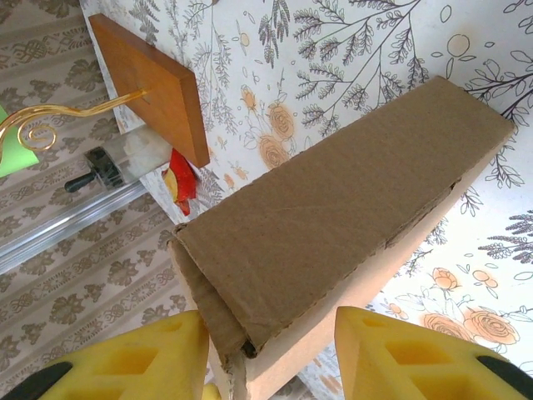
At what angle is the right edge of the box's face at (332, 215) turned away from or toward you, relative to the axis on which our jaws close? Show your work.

Normal (right, down, forward): (0.07, -0.59, -0.81)
Line between the fingertips: (1.00, -0.02, -0.01)
Result: Away by 5 deg

